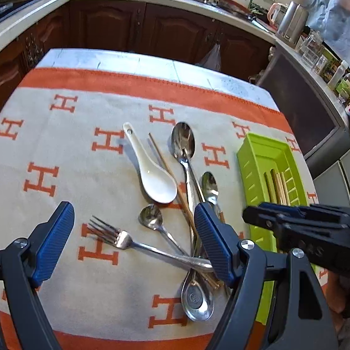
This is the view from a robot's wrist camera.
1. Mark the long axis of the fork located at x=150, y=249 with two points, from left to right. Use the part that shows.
x=87, y=225 and x=214, y=267
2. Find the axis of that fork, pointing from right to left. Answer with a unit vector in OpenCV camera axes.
(-0.94, -0.32, -0.09)
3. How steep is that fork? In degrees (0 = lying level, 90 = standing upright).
4 degrees
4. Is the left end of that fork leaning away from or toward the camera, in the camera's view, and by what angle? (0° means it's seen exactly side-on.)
toward by 6 degrees
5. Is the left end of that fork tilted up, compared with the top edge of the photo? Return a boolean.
true
